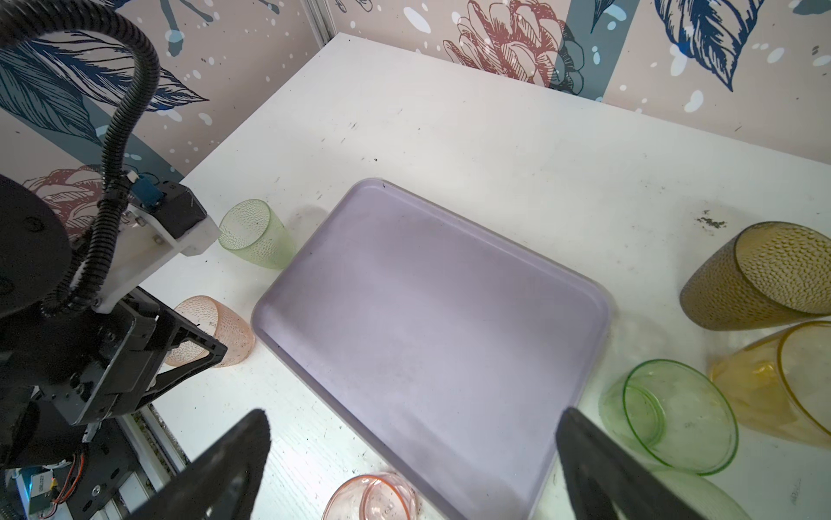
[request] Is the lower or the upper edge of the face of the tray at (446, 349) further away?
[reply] The upper edge
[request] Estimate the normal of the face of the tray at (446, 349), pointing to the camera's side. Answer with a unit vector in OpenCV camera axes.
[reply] (-0.16, -0.43, -0.89)
